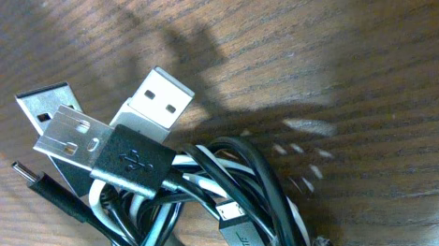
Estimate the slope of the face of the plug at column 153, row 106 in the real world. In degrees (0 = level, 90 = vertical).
37 deg.
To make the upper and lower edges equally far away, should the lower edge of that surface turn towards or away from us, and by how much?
Turn it towards us by 7 deg.
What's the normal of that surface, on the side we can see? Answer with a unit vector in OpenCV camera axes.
x=-0.04, y=0.16, z=-0.99
